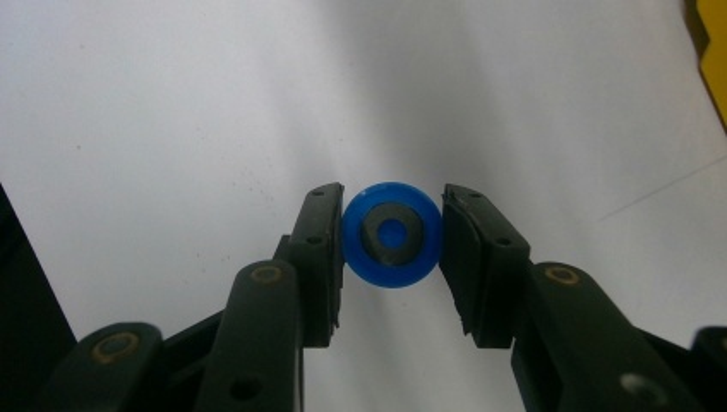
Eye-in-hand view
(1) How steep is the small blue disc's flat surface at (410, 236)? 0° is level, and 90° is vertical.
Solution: 4°.
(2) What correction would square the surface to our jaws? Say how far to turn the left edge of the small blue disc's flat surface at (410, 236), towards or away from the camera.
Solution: Turn it away from the camera by 4°.
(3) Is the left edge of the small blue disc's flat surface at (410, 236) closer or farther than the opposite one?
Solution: Closer.
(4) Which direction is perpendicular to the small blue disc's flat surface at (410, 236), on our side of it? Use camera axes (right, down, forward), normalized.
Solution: (0.08, 0.05, -1.00)
